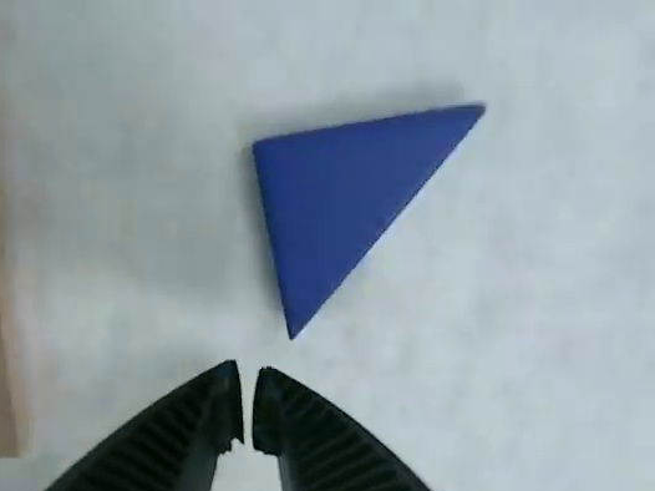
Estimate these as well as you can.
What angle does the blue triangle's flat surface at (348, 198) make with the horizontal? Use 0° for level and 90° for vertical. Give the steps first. Normal (right, down, forward): (0.09, 0.32, -0.94)
Up: (0.08, 0.34, -0.94)
Result: 2 degrees
